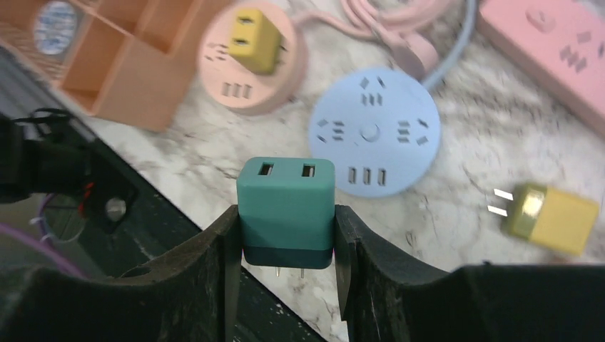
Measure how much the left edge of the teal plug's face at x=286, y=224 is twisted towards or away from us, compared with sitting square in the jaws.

4° away

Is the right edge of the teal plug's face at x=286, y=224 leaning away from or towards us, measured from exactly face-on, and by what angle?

8° towards

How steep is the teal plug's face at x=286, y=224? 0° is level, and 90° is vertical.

32°

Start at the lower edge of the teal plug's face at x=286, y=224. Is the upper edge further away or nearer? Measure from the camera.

Nearer

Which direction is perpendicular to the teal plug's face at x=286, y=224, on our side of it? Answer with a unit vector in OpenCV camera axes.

x=-0.07, y=0.40, z=-0.91

